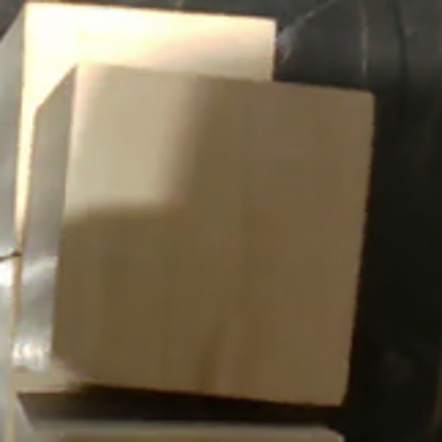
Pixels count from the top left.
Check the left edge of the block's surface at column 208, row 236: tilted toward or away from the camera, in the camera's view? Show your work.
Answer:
Normal (right, down, forward): (0.27, -0.08, -0.96)
Result: Toward the camera.
